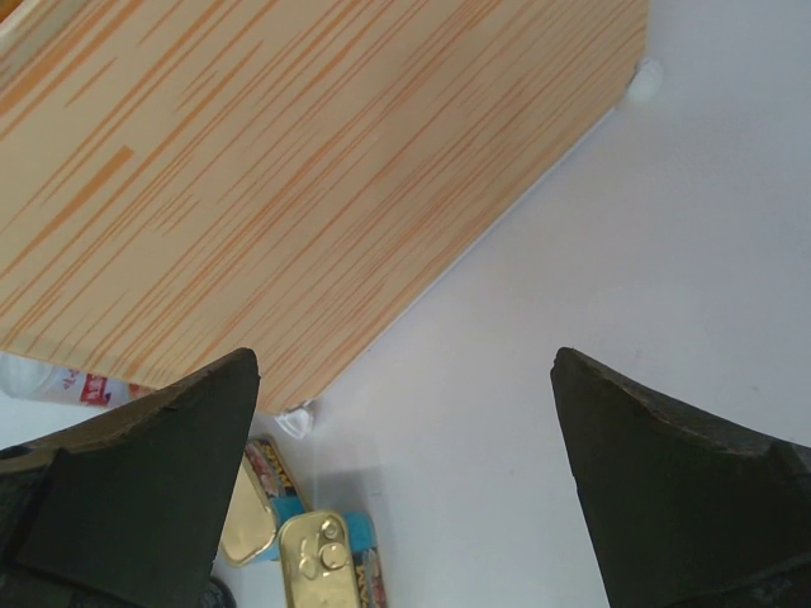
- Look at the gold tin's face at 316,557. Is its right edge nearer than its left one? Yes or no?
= yes
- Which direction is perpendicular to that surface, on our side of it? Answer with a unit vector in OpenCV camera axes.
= [-0.34, -0.26, -0.90]
